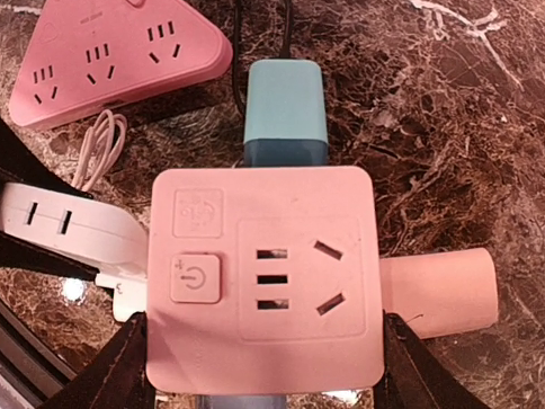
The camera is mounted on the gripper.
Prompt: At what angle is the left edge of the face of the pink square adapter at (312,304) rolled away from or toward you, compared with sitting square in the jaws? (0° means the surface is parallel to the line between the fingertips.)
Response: 1° toward

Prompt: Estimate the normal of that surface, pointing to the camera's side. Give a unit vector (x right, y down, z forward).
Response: [0.02, -0.26, -0.97]

